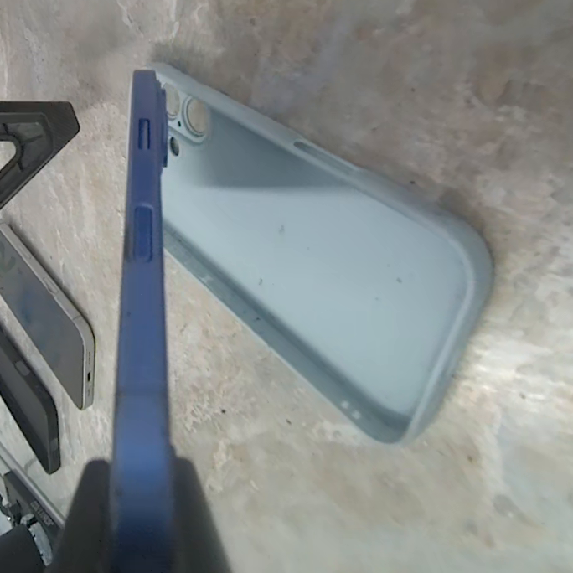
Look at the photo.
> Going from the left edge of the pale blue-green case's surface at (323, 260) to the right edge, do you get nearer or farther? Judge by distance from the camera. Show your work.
Normal (right, down, forward): (-0.67, 0.33, -0.66)
Result: nearer
